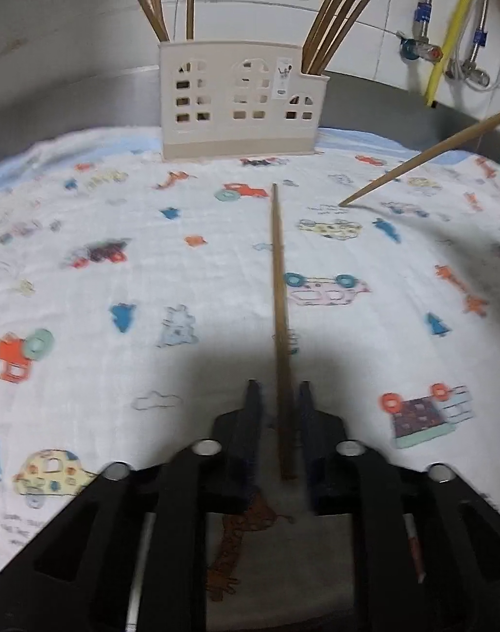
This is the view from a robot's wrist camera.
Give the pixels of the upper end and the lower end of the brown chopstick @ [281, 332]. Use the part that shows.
[274, 183] and [289, 480]
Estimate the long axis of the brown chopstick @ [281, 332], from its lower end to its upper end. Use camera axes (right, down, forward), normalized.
(0.03, -0.76, 0.65)
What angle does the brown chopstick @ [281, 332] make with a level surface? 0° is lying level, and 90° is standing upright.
0 degrees.
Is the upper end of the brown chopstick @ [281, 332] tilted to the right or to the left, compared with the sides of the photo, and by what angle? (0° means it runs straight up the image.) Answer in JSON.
{"direction": "left", "degrees": 3}
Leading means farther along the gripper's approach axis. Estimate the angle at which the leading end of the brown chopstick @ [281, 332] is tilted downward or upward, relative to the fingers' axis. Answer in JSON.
{"direction": "up", "degrees": 34}
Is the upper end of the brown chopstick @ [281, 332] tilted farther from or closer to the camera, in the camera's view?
Farther.
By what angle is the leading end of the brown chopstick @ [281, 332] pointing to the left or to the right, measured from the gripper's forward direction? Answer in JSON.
{"direction": "left", "degrees": 2}
